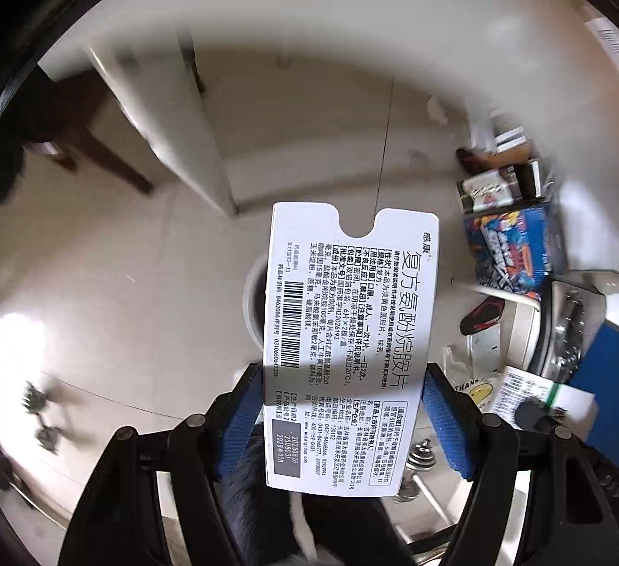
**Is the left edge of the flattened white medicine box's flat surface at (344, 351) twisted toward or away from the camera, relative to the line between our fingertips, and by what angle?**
1° away from the camera

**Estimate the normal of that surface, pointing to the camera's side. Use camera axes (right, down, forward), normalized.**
(-0.12, -0.02, -0.99)

